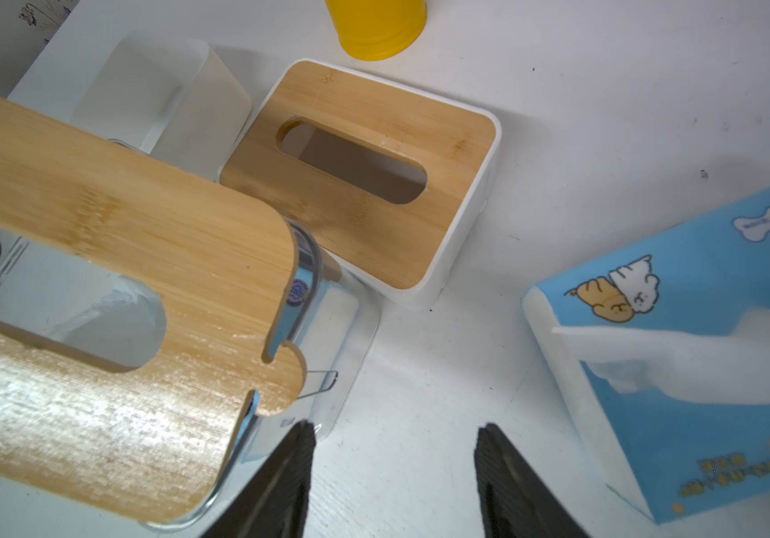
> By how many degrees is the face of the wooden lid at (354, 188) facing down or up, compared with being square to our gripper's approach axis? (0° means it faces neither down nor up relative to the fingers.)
44° up
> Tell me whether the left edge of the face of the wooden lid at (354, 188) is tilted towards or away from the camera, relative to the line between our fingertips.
away
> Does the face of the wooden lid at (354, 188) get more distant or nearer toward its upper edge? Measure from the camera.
more distant
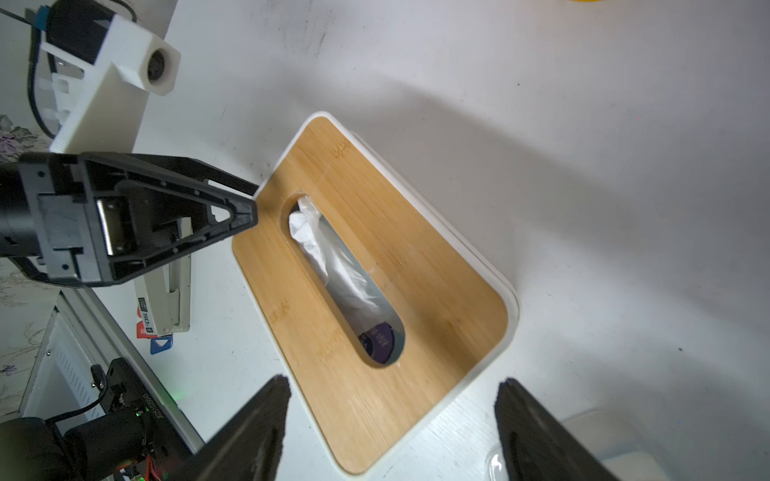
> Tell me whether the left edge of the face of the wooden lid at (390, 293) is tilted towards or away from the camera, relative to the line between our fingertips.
away
